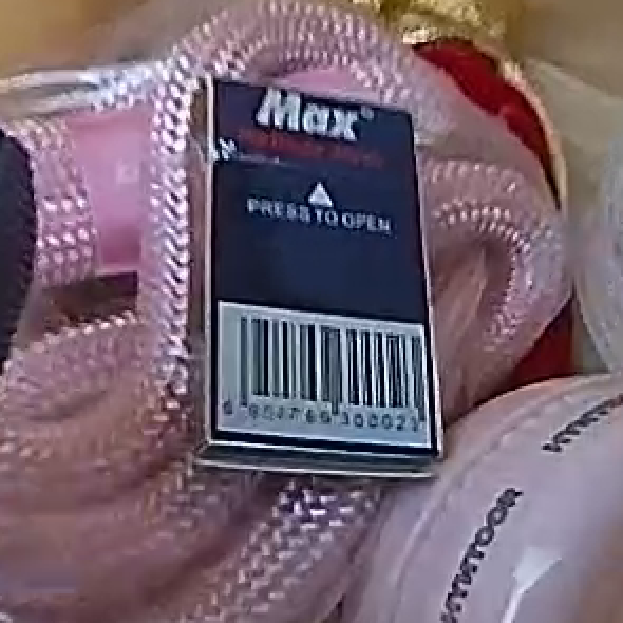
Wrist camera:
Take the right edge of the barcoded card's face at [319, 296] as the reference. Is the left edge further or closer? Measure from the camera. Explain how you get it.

Normal (right, down, forward): (0.36, -0.33, -0.87)
Result: Closer.

